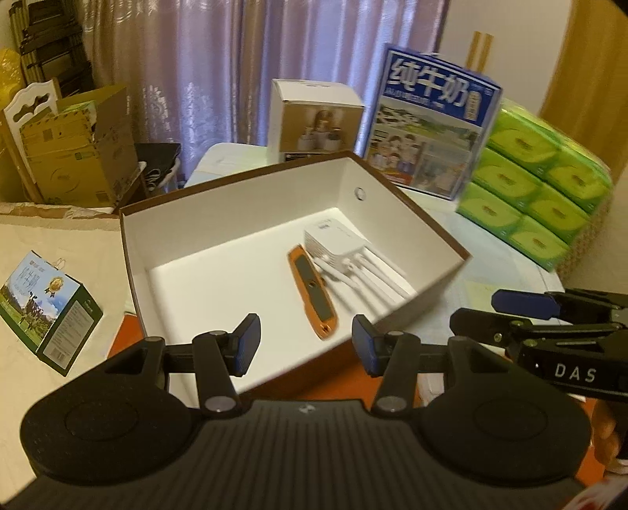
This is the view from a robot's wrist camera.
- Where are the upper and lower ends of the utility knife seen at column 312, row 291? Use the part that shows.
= column 294, row 246 and column 330, row 336
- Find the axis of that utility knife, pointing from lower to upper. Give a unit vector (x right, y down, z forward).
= (-0.32, -0.73, 0.60)
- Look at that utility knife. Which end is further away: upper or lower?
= upper
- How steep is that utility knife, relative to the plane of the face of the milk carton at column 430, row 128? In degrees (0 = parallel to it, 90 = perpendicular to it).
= 61 deg
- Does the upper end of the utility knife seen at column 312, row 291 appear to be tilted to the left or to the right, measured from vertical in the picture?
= left
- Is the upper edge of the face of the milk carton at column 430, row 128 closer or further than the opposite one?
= closer
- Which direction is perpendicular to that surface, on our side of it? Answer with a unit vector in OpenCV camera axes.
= (-0.17, 0.72, -0.67)
